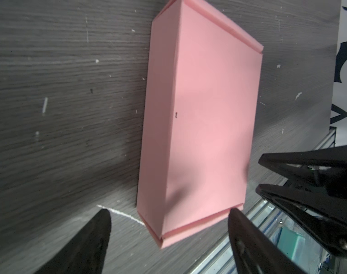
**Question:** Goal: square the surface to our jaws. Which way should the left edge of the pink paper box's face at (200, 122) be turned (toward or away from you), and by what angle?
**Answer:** turn it away from me by 33°

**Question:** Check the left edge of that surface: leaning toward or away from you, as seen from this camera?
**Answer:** toward

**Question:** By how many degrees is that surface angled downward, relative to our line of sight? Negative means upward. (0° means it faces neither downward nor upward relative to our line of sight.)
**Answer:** 6

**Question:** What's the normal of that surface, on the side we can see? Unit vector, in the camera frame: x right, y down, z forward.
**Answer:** x=0.58, y=0.14, z=-0.80

